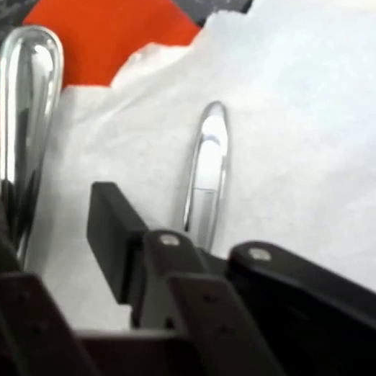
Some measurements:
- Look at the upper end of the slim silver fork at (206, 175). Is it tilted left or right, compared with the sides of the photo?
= Right
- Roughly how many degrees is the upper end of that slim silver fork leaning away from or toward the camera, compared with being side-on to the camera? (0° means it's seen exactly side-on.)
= 3 degrees away
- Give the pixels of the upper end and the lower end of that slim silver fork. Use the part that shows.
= (218, 101) and (194, 247)
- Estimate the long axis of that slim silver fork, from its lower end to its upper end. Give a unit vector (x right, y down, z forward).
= (0.16, -0.99, 0.03)
